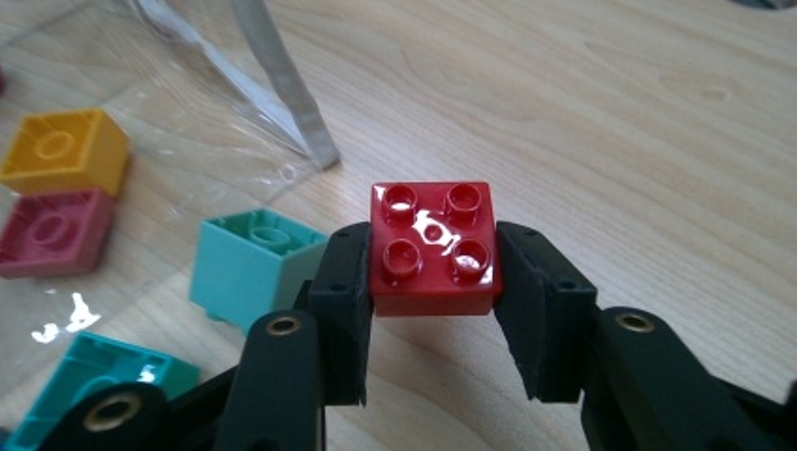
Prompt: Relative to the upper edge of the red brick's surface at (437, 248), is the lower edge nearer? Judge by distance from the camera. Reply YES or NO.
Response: YES

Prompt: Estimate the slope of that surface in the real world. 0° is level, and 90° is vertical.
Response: 1 deg

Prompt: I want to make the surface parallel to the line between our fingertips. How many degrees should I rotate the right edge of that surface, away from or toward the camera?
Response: turn it 3 deg away from the camera

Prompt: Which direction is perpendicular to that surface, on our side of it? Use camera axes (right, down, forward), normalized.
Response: [-0.05, -0.49, -0.87]

